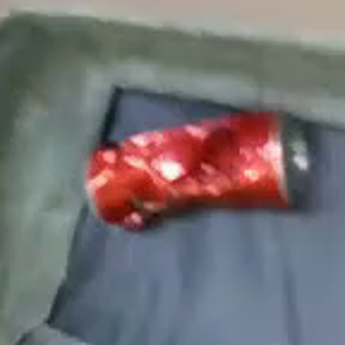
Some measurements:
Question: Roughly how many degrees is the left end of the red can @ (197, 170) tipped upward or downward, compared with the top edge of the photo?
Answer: 10° downward

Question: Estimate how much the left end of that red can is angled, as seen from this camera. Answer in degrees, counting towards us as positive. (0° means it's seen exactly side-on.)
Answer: -26

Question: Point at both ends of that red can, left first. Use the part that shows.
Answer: (87, 190) and (307, 150)

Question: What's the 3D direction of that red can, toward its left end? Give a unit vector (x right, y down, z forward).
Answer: x=-0.87, y=0.16, z=0.46

